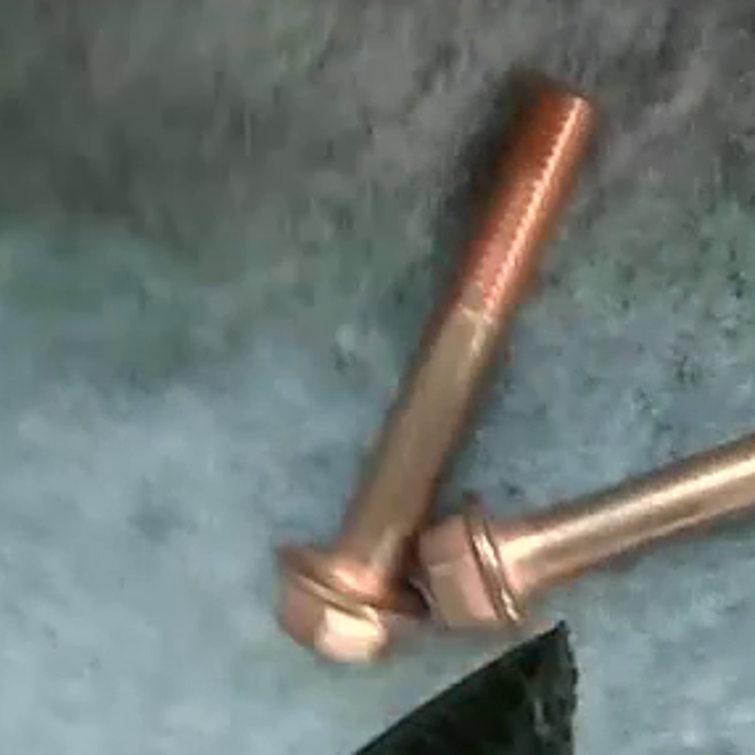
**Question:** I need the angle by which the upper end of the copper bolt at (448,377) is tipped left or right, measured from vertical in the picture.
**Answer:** 24° right

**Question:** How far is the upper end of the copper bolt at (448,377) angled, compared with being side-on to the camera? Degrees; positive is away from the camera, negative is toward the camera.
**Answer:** -1

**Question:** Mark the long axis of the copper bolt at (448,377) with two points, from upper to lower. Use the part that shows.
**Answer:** (576,94) and (322,655)

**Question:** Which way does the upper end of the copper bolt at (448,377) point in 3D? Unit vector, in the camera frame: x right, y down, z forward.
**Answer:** [0.41, -0.91, -0.04]

